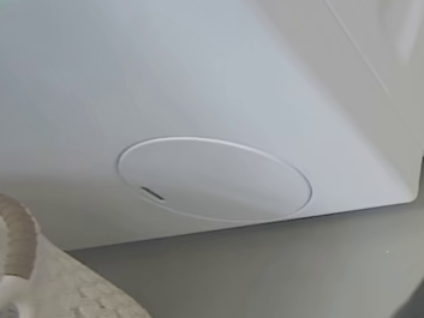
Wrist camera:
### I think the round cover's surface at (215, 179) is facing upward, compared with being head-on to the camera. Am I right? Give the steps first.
Normal (right, down, forward): (-0.24, 0.85, -0.47)
Result: No.

